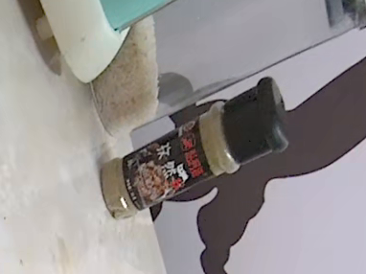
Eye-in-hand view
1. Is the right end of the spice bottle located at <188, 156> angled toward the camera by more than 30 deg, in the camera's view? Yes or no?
No
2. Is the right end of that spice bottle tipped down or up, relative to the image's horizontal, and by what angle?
28 deg up
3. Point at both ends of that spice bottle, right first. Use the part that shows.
<283, 107> and <104, 200>
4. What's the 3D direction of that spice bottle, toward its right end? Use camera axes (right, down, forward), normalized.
[0.89, -0.38, -0.24]
